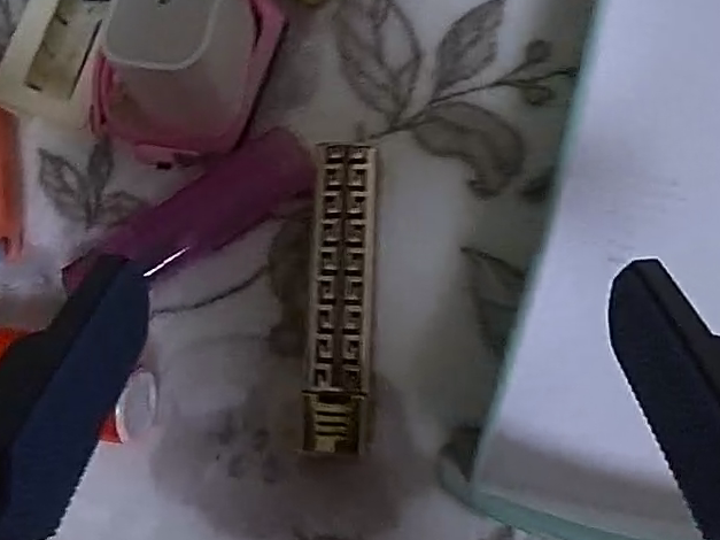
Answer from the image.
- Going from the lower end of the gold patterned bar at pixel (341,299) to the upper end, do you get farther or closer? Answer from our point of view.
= Farther
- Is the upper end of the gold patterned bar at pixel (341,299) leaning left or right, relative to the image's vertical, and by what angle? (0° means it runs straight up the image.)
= Right by 2°
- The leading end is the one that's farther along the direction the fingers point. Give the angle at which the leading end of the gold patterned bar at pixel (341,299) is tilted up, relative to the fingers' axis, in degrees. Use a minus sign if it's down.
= 48
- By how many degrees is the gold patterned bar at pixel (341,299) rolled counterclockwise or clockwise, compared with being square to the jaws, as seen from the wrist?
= Clockwise by 1°
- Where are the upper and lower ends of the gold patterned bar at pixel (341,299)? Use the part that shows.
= (346,143) and (338,455)
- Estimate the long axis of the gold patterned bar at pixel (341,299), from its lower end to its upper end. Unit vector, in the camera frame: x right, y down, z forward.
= (0.02, -0.98, 0.19)
